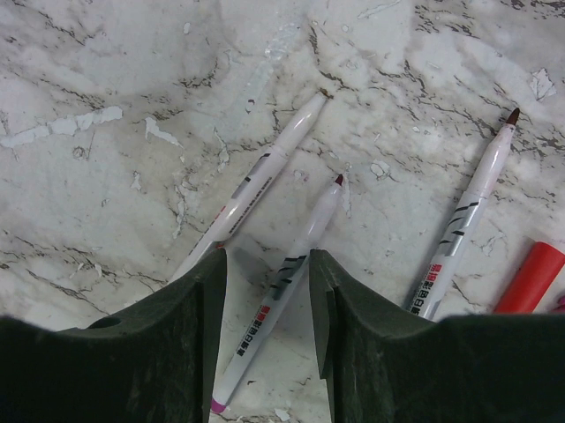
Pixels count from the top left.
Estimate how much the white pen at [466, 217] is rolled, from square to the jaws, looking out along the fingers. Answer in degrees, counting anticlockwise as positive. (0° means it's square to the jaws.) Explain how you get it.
Ends: upper [517, 108]; lower [418, 316]
Axis, lower to upper (right, down, forward): [0.33, -0.92, -0.20]
Fingers: [-0.01, -0.77, 0.64]
Result: -24
